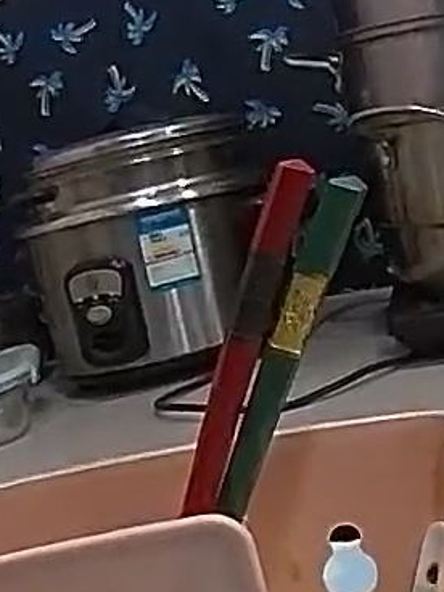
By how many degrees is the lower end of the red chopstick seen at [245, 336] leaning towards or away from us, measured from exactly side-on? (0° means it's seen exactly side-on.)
away by 15°

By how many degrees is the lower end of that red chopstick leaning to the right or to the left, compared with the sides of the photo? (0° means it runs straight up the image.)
left by 16°

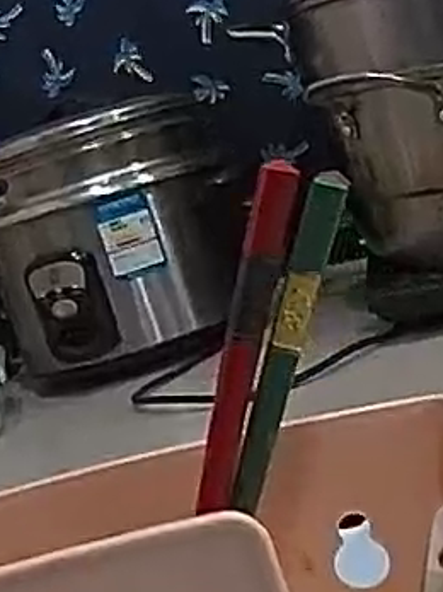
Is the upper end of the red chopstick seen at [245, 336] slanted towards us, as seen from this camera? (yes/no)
yes

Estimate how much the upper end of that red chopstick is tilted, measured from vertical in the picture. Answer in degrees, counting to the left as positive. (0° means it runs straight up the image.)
-12

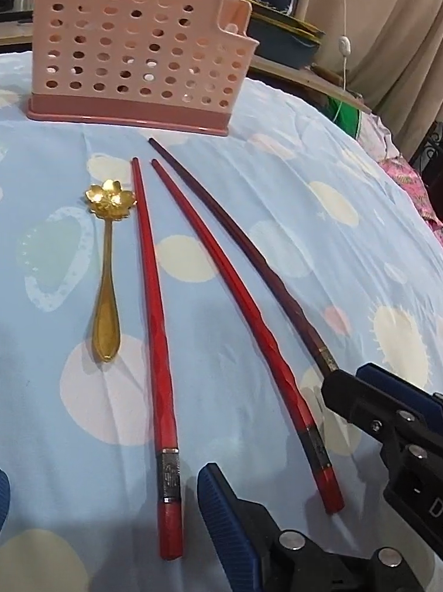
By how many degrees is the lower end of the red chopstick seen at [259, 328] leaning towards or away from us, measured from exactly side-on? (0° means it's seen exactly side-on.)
towards by 30°

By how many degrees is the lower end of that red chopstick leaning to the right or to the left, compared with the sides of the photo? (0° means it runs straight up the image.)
right by 28°

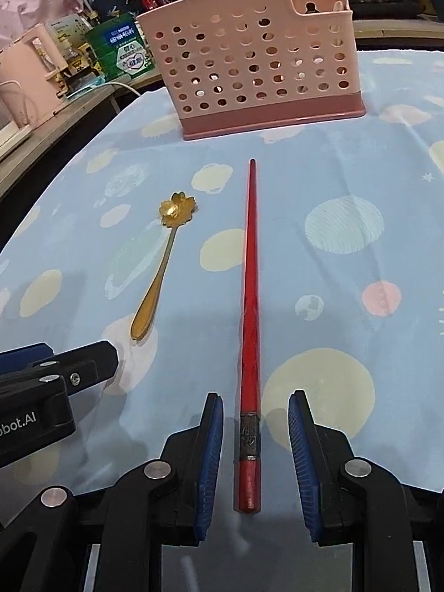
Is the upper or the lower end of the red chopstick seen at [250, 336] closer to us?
lower

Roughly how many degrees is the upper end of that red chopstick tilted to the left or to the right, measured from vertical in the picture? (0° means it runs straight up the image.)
right by 1°

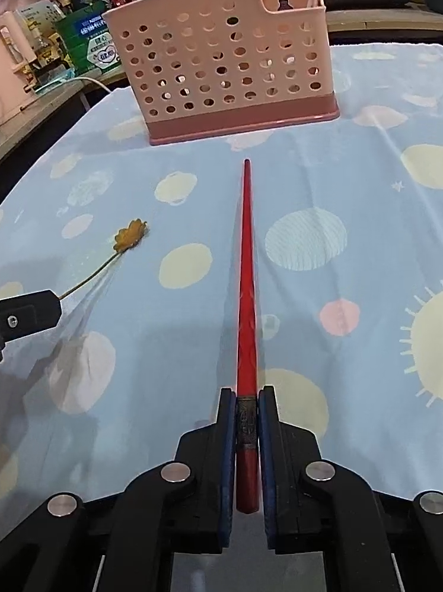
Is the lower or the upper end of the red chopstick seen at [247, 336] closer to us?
lower

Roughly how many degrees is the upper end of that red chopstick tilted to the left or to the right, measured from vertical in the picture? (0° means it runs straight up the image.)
0°

